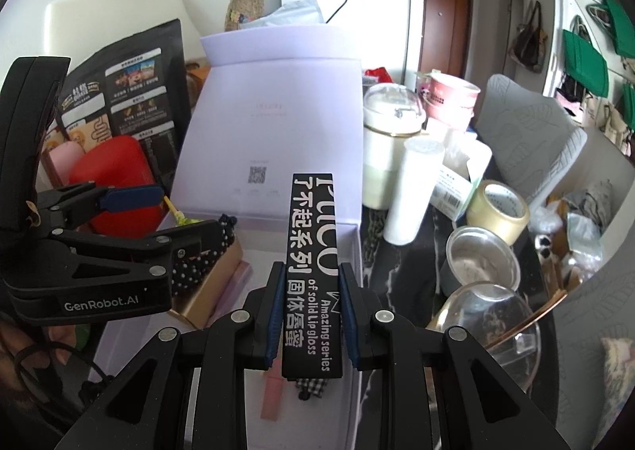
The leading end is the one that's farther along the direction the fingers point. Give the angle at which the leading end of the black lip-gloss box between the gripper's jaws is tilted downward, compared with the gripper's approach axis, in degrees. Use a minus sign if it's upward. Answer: -37
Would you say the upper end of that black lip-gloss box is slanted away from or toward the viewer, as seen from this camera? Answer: Away from the viewer.
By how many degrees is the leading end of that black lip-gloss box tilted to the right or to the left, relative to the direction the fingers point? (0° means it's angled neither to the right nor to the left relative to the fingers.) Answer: 0°.
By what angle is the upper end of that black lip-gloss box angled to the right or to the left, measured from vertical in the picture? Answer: 0°.
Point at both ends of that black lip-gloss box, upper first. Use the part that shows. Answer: (312, 173) and (311, 379)
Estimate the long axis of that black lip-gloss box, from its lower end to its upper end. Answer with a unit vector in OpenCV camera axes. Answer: [-0.01, -0.83, 0.55]
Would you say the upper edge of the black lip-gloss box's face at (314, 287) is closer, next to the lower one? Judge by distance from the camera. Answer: No.
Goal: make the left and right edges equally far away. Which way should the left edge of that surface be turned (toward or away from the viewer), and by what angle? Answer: 0°.
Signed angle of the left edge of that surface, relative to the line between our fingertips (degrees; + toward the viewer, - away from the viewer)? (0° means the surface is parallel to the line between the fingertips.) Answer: -1
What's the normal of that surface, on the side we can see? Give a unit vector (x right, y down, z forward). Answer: [0.01, -0.55, -0.83]
